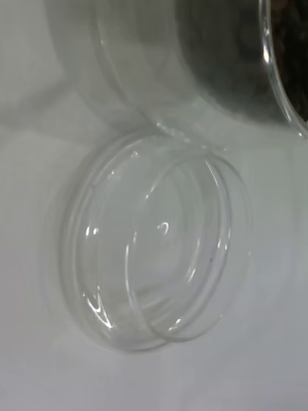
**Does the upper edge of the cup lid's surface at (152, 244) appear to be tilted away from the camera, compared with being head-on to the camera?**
No.

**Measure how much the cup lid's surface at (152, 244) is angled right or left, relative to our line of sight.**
47° right.

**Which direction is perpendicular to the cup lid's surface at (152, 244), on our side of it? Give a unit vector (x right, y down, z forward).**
[0.72, 0.13, -0.68]

